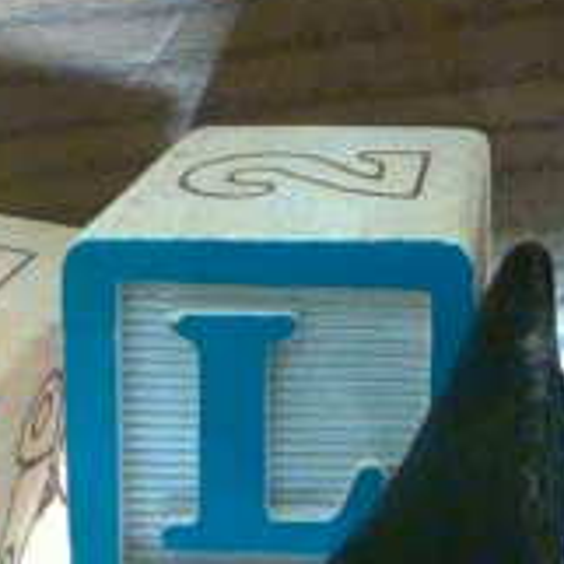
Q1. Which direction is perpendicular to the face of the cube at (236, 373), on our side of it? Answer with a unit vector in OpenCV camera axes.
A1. (-0.19, 0.33, -0.92)

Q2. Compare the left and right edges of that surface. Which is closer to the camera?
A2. right

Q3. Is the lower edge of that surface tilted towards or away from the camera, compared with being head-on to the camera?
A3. away

